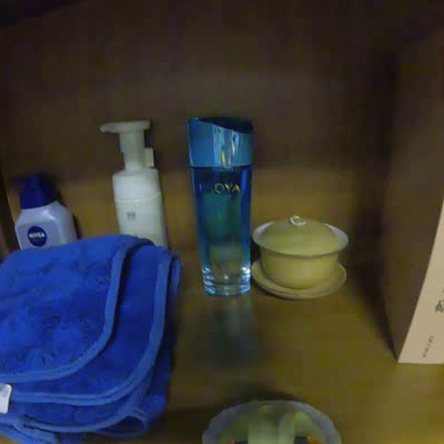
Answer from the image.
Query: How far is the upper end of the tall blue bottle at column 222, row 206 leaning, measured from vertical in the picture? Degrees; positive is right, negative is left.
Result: -3
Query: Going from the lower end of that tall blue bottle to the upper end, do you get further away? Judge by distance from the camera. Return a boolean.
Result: False
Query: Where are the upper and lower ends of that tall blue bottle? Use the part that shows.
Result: column 219, row 117 and column 227, row 295
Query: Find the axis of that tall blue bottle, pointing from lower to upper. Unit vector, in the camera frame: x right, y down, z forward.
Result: (-0.04, -0.93, -0.38)
